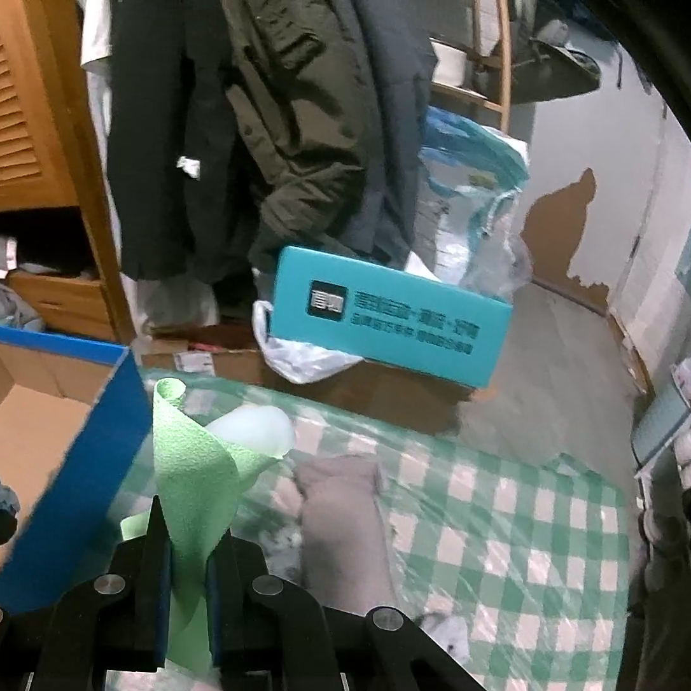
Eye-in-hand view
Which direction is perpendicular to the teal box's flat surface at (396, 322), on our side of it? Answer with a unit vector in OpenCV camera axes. x=-0.02, y=0.40, z=-0.92
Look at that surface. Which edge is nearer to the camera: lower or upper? Upper.
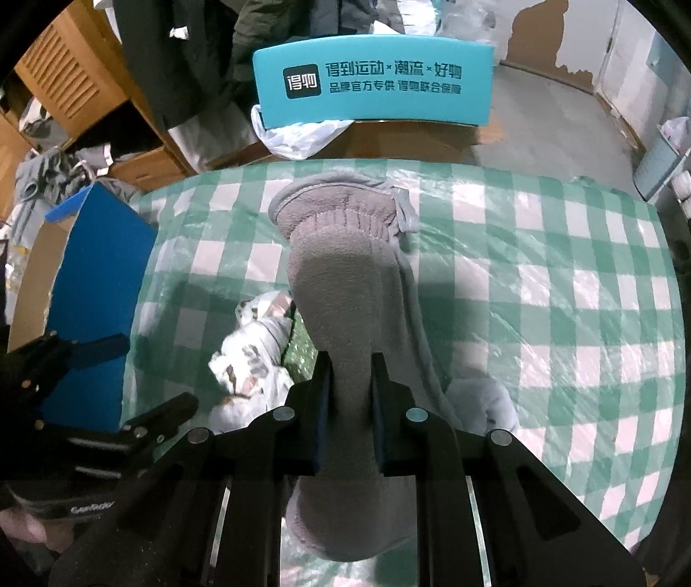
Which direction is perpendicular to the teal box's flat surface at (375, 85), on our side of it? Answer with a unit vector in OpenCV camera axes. x=-0.10, y=0.79, z=-0.61
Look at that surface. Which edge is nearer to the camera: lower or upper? Upper.
